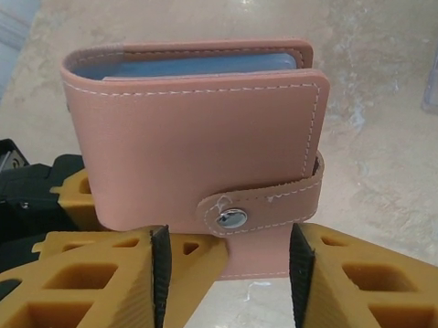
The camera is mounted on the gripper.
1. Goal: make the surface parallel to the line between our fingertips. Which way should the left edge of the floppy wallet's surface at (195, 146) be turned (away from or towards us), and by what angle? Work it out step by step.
Normal (right, down, forward): x=0.02, y=0.70, z=-0.72
Line between the fingertips: x=1.00, y=0.00, z=-0.04
Result: turn it away from us by 3 degrees
